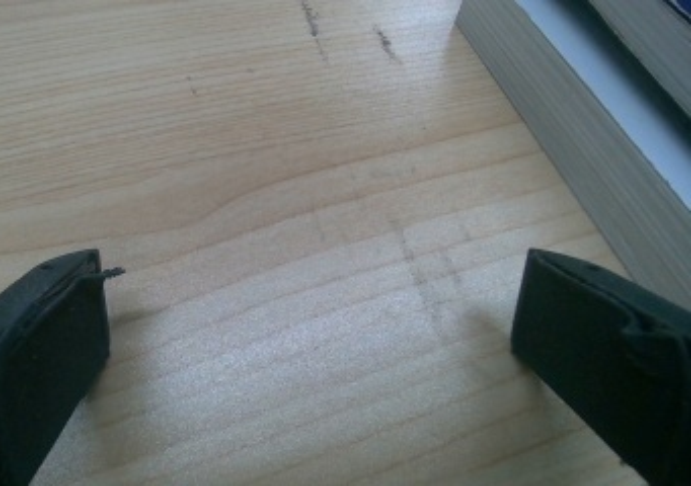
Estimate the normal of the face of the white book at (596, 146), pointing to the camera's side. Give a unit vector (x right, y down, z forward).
[-0.92, 0.20, -0.33]

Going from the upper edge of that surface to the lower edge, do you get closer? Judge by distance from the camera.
No.

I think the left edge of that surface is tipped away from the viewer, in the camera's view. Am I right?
Yes.

